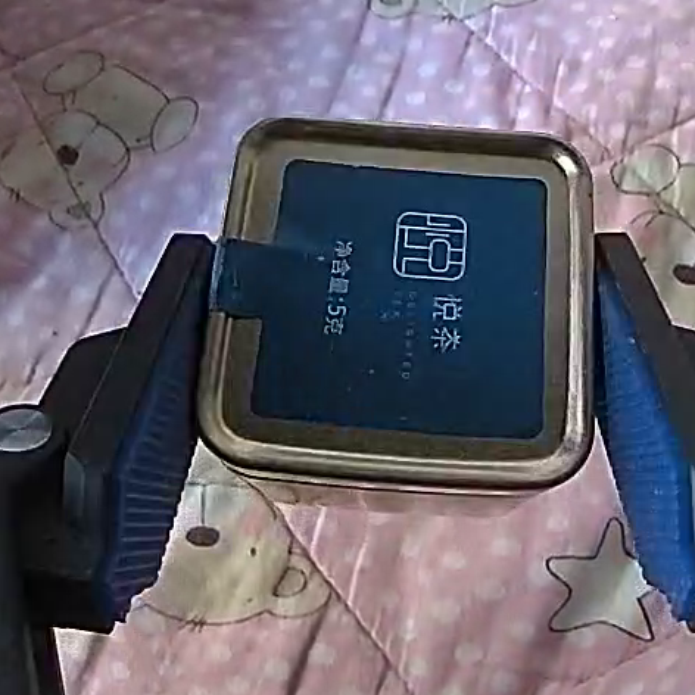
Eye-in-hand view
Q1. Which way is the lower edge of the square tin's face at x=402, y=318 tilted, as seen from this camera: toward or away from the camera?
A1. toward the camera

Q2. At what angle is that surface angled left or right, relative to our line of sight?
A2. 0°

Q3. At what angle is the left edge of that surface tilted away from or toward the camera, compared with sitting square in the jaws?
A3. 0°

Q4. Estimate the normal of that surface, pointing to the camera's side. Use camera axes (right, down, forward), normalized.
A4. [-0.05, -0.24, -0.97]

